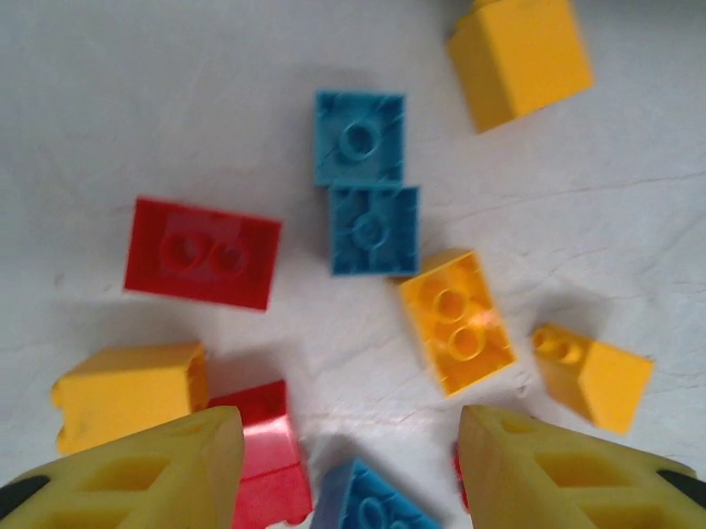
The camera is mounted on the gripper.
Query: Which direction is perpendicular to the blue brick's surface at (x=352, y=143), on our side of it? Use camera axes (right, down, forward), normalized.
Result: x=0.24, y=0.28, z=-0.93
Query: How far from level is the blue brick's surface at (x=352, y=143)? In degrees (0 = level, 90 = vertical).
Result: 12 degrees
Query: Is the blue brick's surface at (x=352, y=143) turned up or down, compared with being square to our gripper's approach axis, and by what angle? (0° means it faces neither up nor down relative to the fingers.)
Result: 9 degrees up
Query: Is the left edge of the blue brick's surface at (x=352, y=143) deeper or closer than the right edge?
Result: closer
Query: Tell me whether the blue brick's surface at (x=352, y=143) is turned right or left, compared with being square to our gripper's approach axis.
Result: right
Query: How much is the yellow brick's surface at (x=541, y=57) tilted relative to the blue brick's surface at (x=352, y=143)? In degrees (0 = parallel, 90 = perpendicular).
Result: 13 degrees
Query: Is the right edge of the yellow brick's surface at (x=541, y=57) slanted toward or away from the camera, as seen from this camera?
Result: away from the camera
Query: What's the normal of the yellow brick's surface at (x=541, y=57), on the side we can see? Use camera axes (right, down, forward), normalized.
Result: x=0.15, y=0.09, z=-0.98
